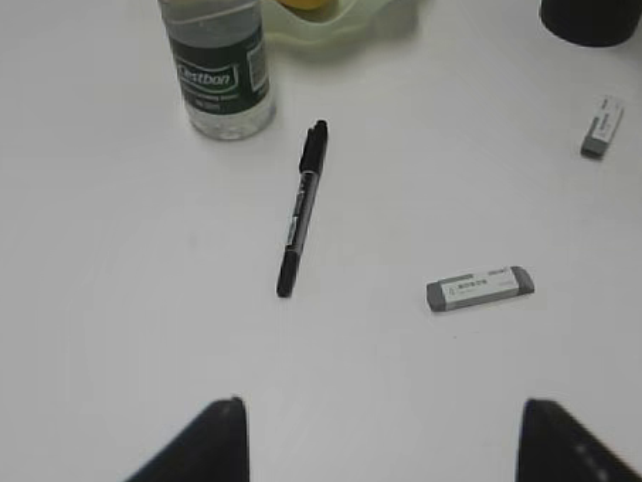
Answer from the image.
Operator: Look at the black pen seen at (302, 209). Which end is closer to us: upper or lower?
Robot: the lower end
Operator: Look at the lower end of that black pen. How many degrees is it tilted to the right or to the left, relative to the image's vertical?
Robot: to the left by 12 degrees
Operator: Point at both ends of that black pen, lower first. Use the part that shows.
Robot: (283, 297) and (321, 120)
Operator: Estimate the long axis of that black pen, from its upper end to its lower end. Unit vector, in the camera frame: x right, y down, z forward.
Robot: (-0.15, 0.79, -0.59)
